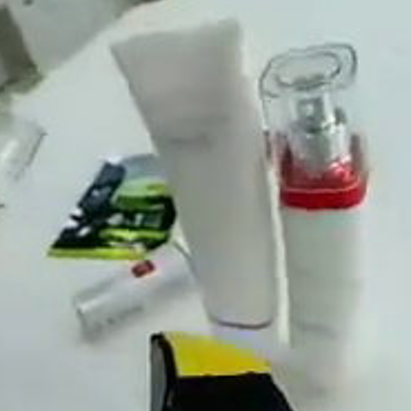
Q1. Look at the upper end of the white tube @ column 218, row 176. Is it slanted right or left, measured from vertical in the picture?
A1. Left

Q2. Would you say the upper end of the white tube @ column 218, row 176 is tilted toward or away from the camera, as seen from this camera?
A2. Toward the camera

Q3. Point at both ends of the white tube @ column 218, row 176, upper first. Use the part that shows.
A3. column 170, row 24 and column 246, row 332

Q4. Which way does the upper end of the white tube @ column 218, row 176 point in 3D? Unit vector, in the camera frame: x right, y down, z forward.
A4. [-0.23, -0.83, -0.51]

